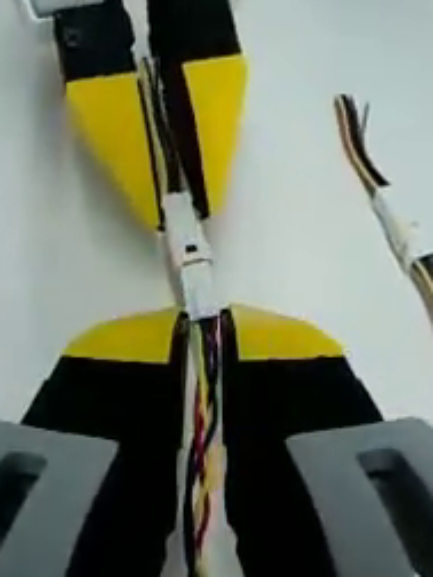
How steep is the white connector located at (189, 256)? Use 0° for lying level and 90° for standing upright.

16°

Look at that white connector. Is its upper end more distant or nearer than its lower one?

more distant

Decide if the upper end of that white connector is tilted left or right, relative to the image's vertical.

left

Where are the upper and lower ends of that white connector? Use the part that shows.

(173, 193) and (206, 319)

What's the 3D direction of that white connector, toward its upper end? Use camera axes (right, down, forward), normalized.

(-0.26, -0.94, 0.23)

